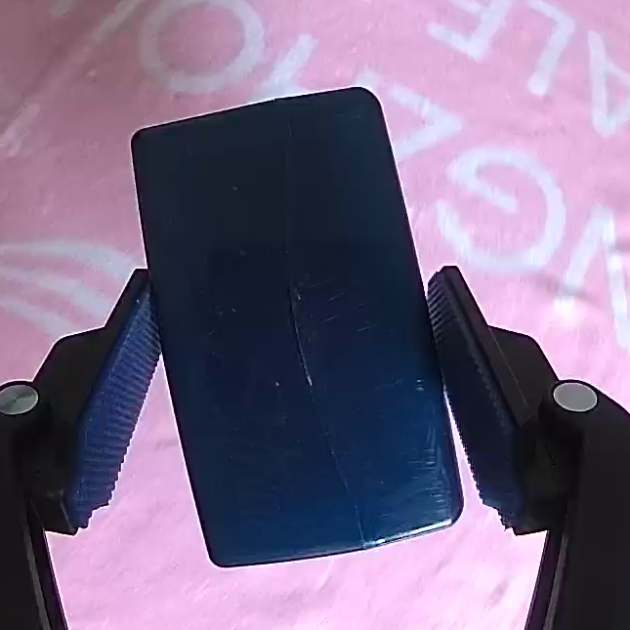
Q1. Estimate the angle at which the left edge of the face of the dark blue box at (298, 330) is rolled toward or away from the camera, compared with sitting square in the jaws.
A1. 4° away from the camera

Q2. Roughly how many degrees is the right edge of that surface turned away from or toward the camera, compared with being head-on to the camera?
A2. 3° toward the camera

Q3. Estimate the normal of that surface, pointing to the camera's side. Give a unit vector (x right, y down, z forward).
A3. (-0.03, -0.01, -1.00)

